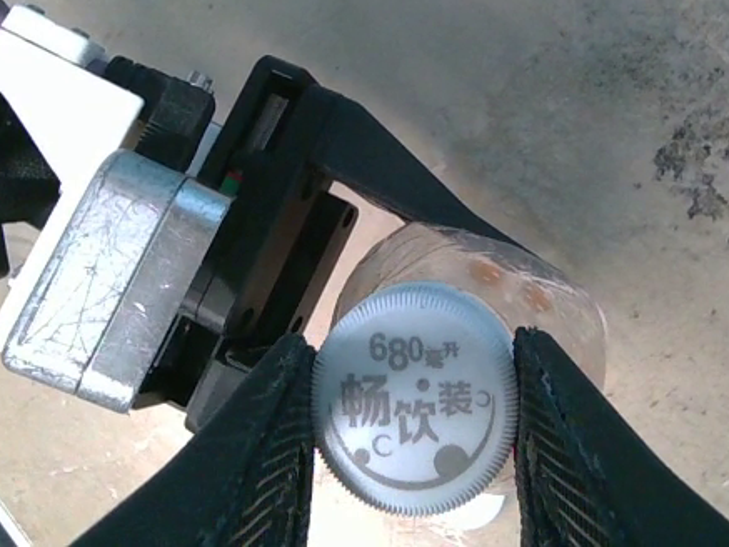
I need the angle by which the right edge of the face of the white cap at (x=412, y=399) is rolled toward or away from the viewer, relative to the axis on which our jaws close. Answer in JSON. {"direction": "toward", "degrees": 1}
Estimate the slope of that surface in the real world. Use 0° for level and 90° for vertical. 9 degrees
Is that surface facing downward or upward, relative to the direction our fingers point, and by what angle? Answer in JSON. {"direction": "up", "degrees": 37}
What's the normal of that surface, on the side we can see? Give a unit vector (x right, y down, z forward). [-0.10, 0.03, -0.99]
